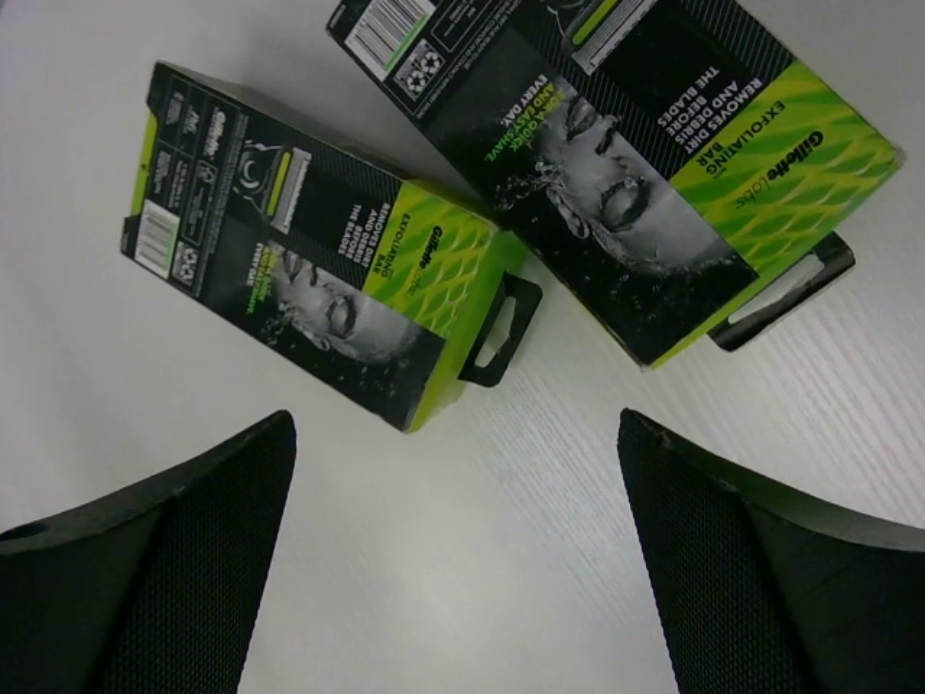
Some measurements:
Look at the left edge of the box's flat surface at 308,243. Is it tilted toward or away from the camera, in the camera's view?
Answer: away
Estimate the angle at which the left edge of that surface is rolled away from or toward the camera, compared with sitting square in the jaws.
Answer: 22 degrees away
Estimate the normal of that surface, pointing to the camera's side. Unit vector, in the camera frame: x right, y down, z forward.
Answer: (-0.37, 0.20, -0.91)
